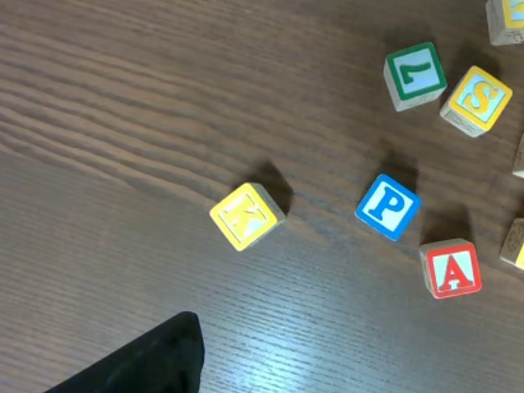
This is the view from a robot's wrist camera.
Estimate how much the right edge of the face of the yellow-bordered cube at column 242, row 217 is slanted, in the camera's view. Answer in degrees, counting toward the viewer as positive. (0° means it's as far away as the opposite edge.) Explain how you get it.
Normal (right, down, forward): (-0.22, 0.00, -0.98)
Result: 15
